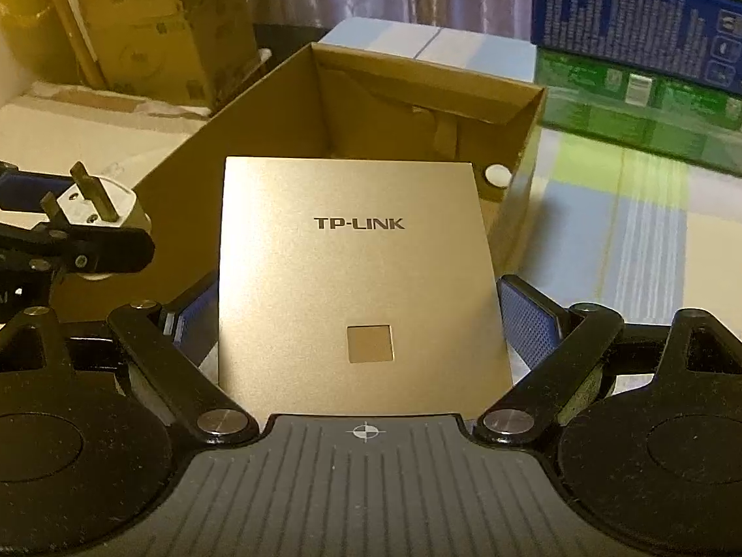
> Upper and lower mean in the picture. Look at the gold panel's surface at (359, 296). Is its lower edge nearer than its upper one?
Yes.
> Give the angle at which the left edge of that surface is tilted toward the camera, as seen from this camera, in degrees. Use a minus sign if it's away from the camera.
11
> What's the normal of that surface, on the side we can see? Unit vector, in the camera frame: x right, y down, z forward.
[0.20, -0.33, -0.92]
